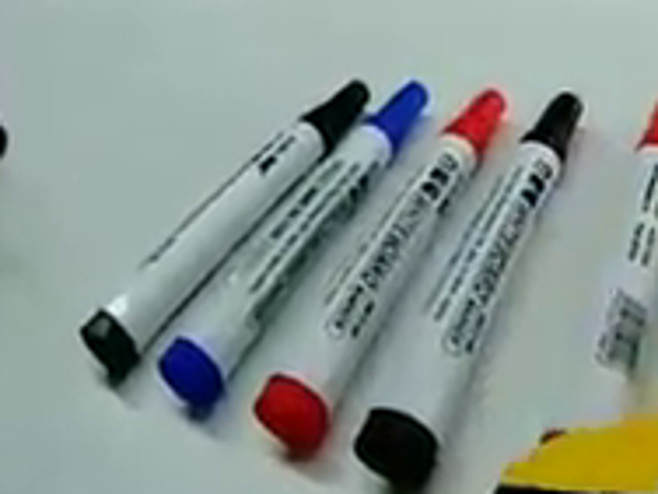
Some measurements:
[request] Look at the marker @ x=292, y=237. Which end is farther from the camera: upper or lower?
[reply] Upper.
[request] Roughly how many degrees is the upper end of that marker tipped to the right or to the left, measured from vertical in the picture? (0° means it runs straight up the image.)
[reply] 39° right.
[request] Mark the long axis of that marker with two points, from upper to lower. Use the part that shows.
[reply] x=423, y=87 and x=172, y=392
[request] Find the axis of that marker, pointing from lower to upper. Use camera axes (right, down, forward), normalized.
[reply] (0.50, -0.62, 0.60)
